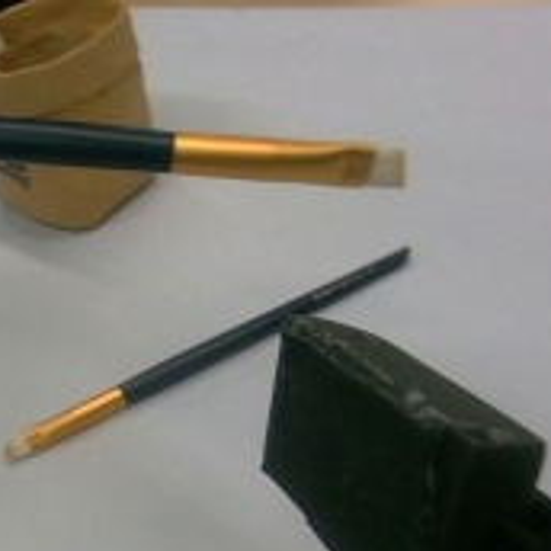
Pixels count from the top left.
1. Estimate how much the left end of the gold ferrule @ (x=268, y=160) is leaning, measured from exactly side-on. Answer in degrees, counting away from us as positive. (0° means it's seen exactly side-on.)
-18
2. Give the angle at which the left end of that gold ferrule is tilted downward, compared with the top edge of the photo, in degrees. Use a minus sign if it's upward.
-4
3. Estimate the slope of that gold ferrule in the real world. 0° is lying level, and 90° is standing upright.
22°
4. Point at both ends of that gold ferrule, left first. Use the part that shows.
(x=173, y=153) and (x=372, y=167)
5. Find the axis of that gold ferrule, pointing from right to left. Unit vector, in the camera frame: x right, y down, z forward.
x=-0.94, y=-0.10, z=-0.33
